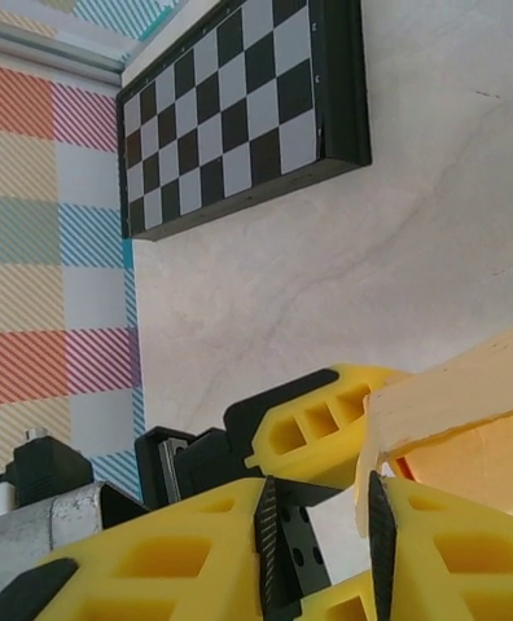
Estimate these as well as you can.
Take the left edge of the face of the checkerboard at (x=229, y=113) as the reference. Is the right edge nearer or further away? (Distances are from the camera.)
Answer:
Nearer
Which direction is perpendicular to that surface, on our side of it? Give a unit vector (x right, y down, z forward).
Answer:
(-0.79, 0.02, -0.61)
